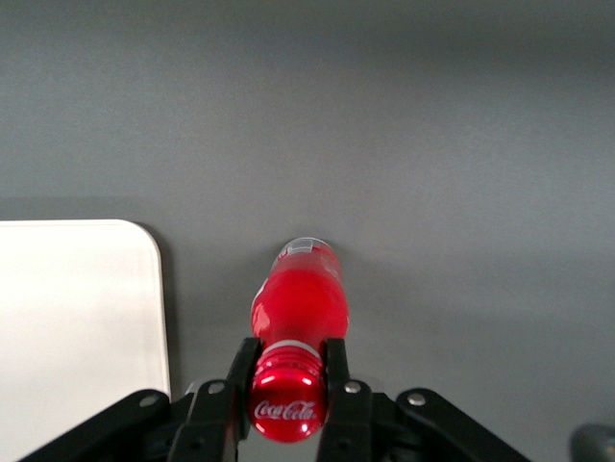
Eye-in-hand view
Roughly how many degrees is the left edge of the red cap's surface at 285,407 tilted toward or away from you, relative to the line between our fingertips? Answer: toward me by 2°
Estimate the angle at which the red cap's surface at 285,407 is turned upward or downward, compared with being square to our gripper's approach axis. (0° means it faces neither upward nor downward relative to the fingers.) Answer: downward by 3°
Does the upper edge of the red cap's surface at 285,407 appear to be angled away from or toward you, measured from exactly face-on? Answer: toward me
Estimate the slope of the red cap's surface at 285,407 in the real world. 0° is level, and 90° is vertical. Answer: 3°
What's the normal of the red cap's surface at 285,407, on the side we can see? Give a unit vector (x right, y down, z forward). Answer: x=0.02, y=0.17, z=-0.99
